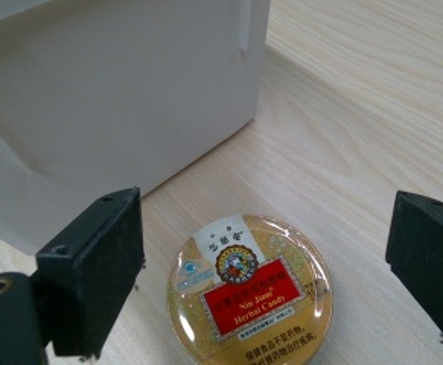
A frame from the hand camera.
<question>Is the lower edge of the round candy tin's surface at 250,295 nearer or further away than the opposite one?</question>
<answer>Nearer</answer>
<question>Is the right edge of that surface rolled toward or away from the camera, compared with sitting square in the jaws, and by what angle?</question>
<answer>Toward by 2 degrees</answer>
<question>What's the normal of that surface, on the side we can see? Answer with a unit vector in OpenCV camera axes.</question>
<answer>x=-0.05, y=-0.55, z=-0.83</answer>
